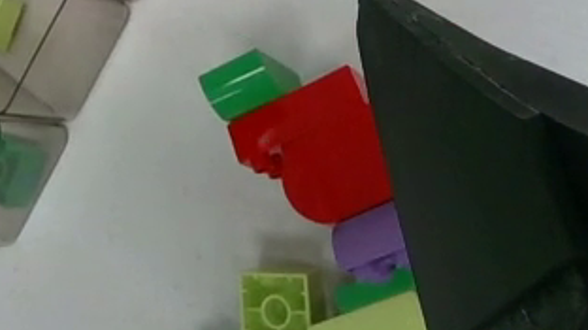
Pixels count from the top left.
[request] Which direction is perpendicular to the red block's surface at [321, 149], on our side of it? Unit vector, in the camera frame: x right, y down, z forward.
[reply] [-0.39, -0.14, -0.91]
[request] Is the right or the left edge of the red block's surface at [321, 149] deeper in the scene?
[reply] Left.
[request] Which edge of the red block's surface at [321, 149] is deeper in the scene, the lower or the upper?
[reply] Upper.
